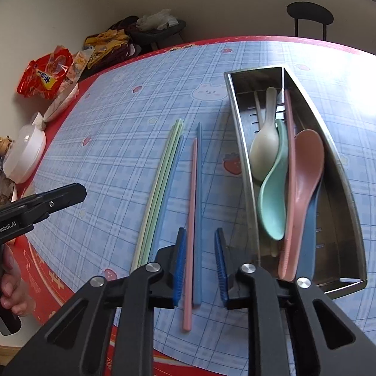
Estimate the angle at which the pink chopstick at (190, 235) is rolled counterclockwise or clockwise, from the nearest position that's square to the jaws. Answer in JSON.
{"direction": "CW", "degrees": 2}
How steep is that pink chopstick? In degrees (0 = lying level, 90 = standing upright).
1 degree
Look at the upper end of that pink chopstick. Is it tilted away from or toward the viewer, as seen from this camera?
Away
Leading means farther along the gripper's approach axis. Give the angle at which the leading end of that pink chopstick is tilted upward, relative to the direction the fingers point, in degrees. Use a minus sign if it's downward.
49
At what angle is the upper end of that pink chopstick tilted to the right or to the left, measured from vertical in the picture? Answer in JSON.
{"direction": "right", "degrees": 3}
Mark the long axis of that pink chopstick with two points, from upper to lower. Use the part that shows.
(195, 138) and (186, 331)
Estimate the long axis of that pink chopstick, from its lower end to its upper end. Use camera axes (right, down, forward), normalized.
(0.06, -0.90, 0.43)
